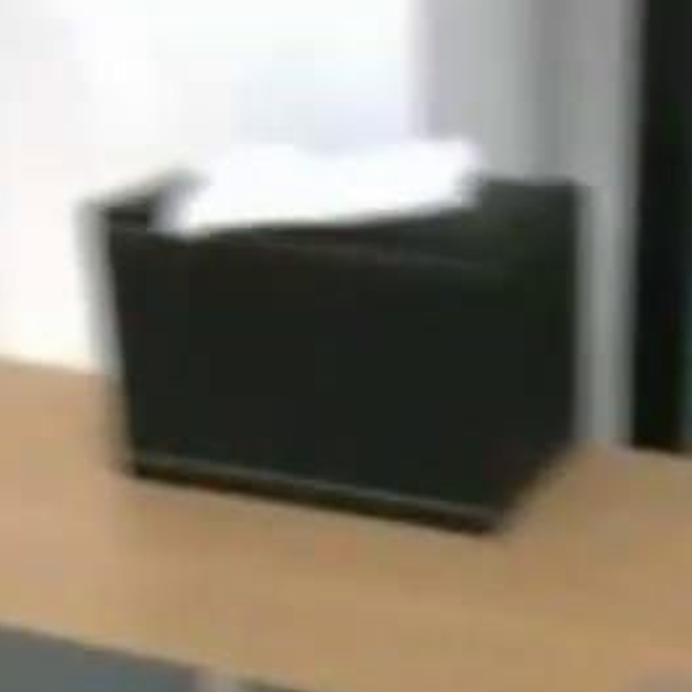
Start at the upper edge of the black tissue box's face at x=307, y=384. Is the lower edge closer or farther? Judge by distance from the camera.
Farther
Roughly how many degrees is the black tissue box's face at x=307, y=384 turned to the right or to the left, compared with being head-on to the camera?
Left by 22°
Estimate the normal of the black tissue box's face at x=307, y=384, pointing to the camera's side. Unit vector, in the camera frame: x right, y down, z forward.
[-0.31, 0.38, -0.87]
